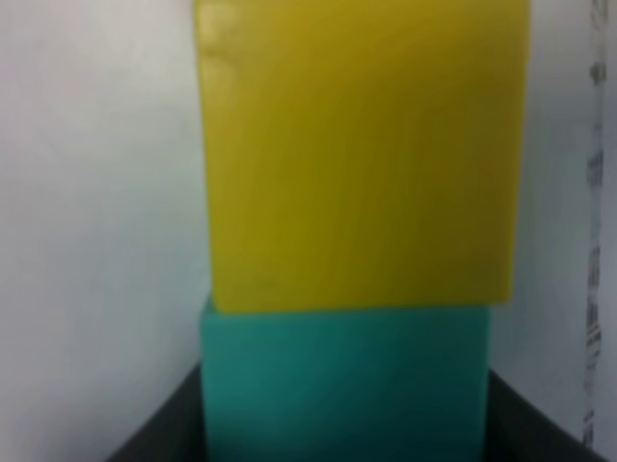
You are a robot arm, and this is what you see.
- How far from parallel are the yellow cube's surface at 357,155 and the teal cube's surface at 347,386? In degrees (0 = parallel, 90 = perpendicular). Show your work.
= Normal (right, down, forward): (0.01, 0.25, -0.97)
Other normal: (0.01, 0.25, -0.97)
Result: 1°
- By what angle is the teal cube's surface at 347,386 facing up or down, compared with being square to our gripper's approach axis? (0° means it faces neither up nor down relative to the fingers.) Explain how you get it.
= Normal (right, down, forward): (0.01, 0.25, -0.97)
Fingers: (-0.01, -0.38, 0.93)
Result: up by 8°
